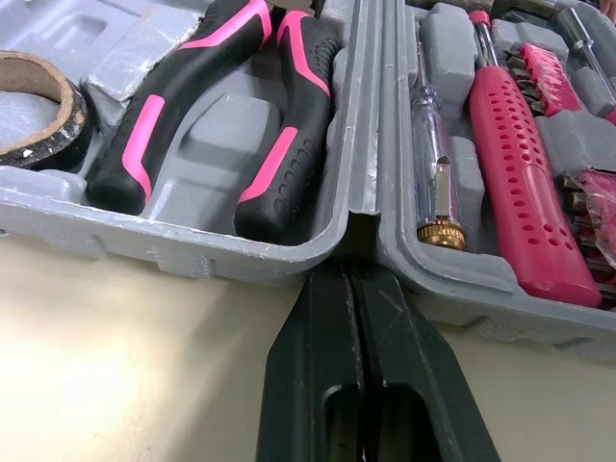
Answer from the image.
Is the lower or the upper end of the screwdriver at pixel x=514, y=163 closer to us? The lower end
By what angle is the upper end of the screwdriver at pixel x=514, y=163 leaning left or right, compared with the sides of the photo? 15° left
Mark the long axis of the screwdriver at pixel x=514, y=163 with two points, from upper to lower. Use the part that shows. x=474, y=11 and x=553, y=312
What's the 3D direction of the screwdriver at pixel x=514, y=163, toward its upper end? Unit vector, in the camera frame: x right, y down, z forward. (0.14, -0.80, 0.58)
